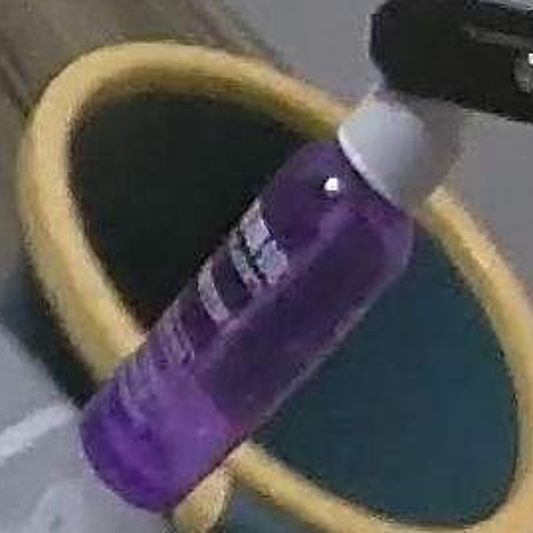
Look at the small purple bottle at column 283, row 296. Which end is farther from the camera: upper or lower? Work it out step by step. Ends: lower column 112, row 490; upper column 437, row 92
Axis, upper to lower (right, down, forward): [-0.62, 0.72, 0.32]
Result: Lower
